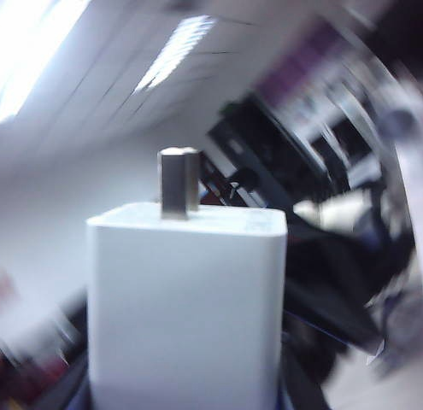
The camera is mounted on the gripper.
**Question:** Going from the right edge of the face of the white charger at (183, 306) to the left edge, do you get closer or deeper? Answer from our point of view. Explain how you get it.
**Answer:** Normal (right, down, forward): (-0.13, 0.14, -0.98)
Result: deeper

